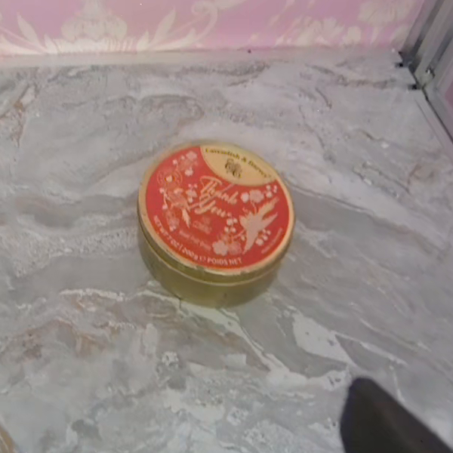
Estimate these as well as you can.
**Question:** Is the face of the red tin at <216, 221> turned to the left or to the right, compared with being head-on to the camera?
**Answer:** right

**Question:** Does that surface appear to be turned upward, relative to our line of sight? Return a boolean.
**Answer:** true

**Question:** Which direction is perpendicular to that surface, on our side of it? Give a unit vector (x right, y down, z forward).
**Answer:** (0.15, -0.57, -0.81)

